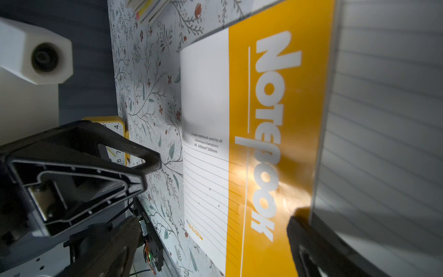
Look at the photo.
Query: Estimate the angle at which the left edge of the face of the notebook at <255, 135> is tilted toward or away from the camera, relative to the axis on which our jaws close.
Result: 49° away
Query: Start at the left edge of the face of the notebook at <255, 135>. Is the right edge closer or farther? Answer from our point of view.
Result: closer
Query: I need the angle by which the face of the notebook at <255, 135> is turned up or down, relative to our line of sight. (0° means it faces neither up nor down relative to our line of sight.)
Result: 9° down
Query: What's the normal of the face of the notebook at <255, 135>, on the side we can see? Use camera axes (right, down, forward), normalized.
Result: x=-0.73, y=0.14, z=-0.66
